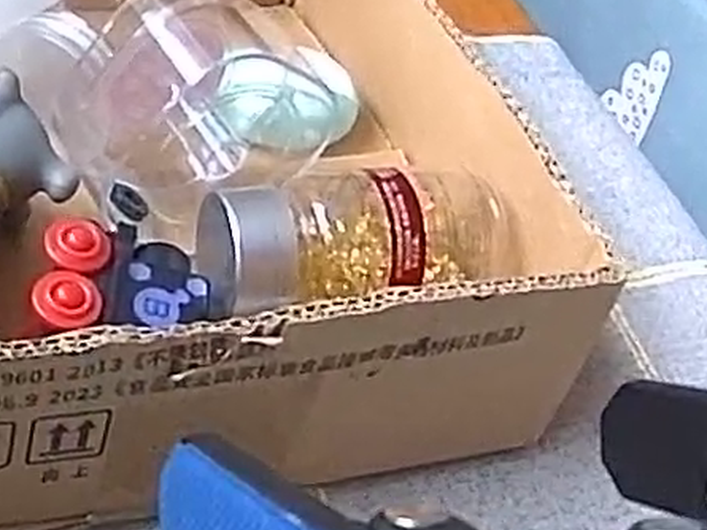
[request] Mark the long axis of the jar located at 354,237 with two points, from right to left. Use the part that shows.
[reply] 511,215 and 195,258
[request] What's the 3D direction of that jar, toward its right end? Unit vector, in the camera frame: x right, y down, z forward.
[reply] x=0.92, y=-0.12, z=0.38
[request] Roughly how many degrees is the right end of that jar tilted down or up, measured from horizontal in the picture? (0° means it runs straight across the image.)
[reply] Up by 8 deg.
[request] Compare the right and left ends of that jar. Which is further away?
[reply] The right end.
